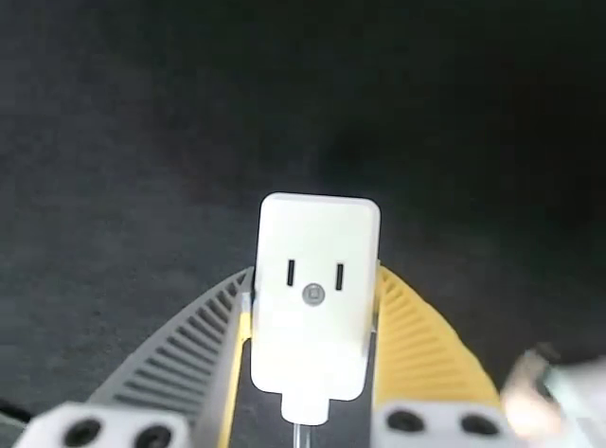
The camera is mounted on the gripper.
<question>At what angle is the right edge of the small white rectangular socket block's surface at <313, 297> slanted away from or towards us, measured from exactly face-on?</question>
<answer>3 degrees towards us.</answer>
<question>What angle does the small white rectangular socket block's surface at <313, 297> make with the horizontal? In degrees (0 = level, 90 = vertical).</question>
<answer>21 degrees.</answer>
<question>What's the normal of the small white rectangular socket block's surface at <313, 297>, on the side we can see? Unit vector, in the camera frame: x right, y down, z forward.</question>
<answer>x=-0.08, y=0.06, z=-1.00</answer>
